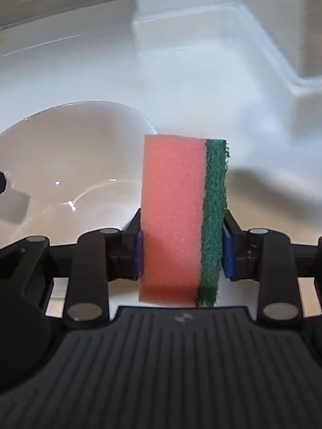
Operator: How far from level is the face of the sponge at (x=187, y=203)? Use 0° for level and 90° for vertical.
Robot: 39°.
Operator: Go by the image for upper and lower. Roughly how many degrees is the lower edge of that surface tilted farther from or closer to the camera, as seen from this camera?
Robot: Farther from the camera by 1°.
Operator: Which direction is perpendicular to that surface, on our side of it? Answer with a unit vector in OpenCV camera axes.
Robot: [-0.10, 0.04, -0.99]
